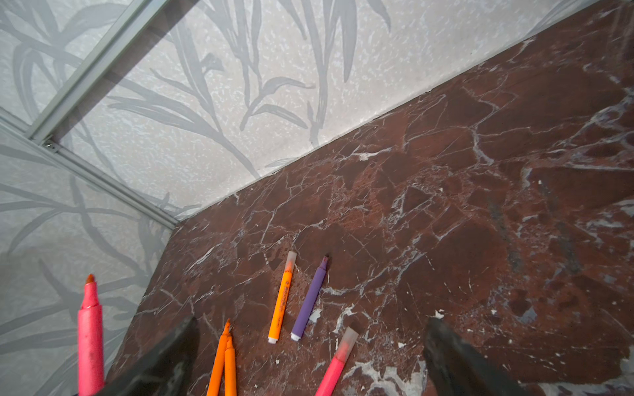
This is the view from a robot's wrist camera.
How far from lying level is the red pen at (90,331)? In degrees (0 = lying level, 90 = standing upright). 32 degrees
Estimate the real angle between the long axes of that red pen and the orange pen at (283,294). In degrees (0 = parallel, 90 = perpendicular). 33 degrees
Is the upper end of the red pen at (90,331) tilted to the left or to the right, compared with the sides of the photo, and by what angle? left by 1 degree
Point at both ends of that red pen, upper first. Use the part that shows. (89,274) and (91,395)
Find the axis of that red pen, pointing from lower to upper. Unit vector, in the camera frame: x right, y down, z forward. [-0.23, -0.95, 0.21]
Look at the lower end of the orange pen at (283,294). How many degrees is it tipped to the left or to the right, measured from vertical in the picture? left by 13 degrees
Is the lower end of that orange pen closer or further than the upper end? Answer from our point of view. closer
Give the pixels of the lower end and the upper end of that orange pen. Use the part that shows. (272,343) and (292,251)
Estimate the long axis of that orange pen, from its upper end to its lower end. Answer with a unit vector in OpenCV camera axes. [-0.15, 0.78, -0.60]
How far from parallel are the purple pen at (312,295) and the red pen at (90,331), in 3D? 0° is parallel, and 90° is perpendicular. 40 degrees
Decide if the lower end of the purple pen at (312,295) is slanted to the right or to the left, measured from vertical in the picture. left
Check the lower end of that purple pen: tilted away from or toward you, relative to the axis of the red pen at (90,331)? toward
